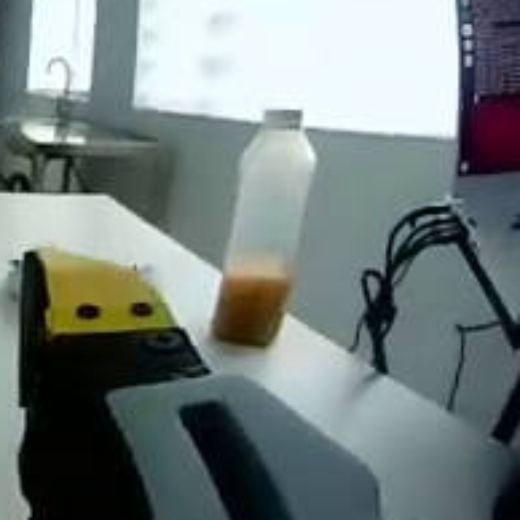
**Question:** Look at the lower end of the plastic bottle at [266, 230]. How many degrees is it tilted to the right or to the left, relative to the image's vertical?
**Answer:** to the left by 11 deg

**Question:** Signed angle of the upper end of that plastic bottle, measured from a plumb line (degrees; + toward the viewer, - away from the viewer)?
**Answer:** -5

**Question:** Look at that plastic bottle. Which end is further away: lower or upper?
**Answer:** the lower end

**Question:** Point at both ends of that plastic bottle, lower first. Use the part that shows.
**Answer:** [238, 346] and [282, 111]

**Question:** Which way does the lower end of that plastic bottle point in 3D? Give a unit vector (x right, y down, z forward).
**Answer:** (-0.14, 0.97, 0.21)

